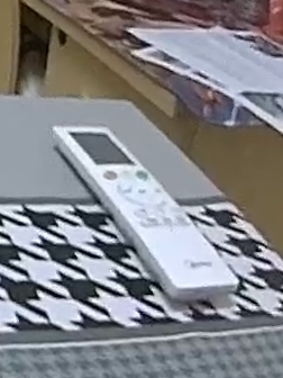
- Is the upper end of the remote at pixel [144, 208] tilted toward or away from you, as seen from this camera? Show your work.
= Ends: upper [65, 117]; lower [217, 304]
Axis, lower to upper (right, down, forward): x=-0.47, y=-0.51, z=0.72
Result: Away.
